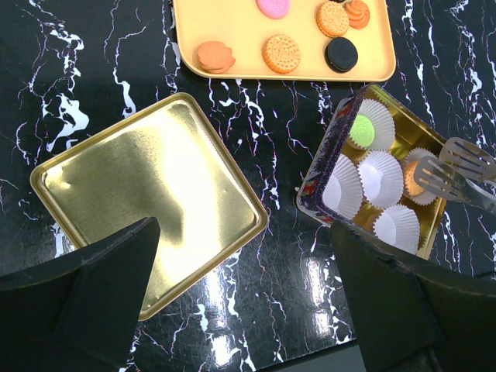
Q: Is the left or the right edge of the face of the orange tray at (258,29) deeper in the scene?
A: Right
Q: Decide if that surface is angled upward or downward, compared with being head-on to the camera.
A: Up
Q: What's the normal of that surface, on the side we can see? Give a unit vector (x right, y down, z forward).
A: x=0.33, y=-0.12, z=-0.94
